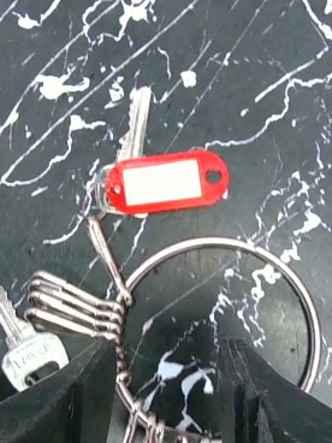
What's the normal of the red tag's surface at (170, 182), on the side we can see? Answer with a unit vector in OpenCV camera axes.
x=-0.06, y=-0.15, z=-0.99
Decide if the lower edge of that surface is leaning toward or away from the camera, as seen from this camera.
Toward.
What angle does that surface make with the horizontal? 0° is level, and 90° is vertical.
3°.
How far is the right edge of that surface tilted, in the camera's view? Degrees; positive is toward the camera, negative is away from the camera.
3
